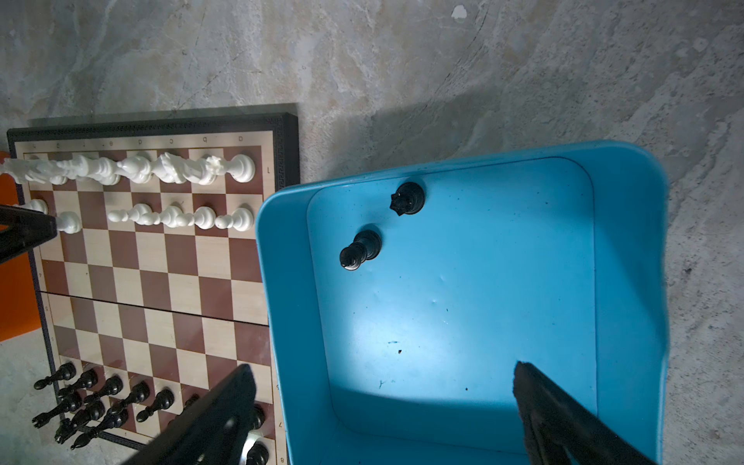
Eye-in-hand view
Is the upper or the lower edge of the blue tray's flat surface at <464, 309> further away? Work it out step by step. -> Normal (right, down, forward): x=-0.27, y=0.15, z=-0.95
Result: lower
